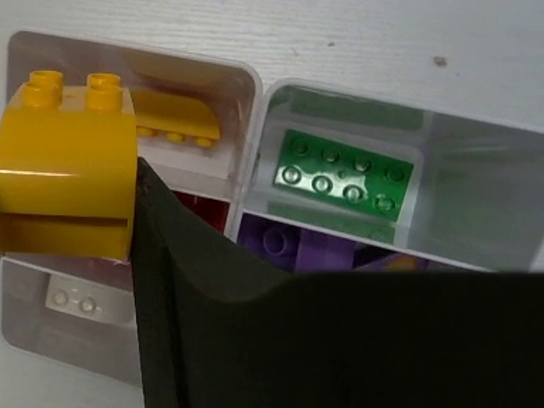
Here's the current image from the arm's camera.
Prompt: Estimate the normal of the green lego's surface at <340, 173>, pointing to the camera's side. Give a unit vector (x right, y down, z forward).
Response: x=0.03, y=0.13, z=-0.99

